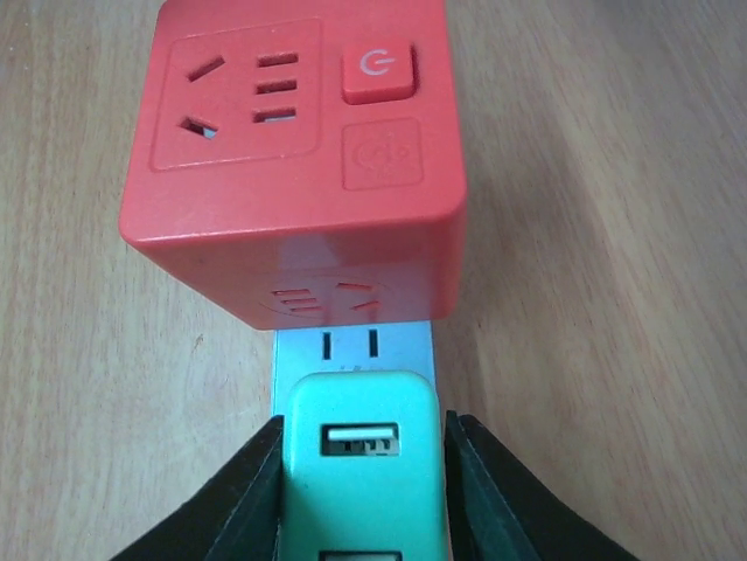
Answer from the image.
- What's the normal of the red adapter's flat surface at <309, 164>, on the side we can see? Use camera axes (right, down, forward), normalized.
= [-0.14, -0.33, -0.93]
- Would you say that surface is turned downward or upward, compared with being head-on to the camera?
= Up
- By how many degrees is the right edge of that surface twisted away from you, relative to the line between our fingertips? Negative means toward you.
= -8
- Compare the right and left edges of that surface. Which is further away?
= Left
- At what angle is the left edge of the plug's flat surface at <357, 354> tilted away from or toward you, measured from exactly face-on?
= 9° away
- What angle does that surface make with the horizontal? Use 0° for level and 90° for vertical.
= 5°
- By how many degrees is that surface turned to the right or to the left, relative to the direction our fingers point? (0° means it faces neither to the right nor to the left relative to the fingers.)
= 9° left
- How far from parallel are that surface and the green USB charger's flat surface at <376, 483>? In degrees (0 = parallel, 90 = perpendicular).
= 1°
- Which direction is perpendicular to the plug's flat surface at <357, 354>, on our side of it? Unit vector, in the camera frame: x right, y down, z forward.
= [-0.13, -0.26, -0.96]
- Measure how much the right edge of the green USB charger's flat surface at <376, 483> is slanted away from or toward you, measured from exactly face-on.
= 6° toward
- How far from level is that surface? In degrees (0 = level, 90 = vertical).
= 5°
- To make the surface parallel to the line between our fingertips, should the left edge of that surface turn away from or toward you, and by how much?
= Turn it 6° toward me
